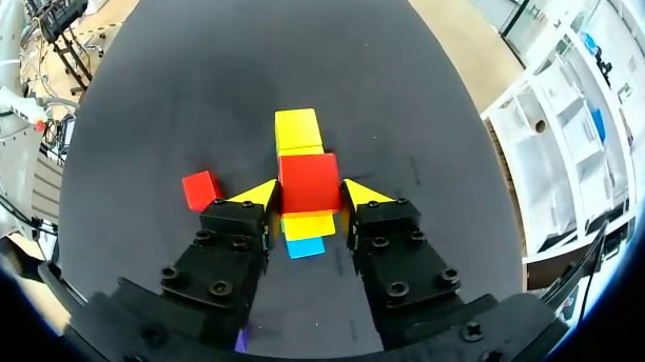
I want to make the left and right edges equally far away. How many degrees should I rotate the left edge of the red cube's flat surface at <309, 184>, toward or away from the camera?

Turn it away from the camera by 1 degree

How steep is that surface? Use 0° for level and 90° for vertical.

8 degrees

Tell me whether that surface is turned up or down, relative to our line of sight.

Up

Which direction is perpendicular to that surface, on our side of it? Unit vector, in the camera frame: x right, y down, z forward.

[0.07, -0.16, -0.98]

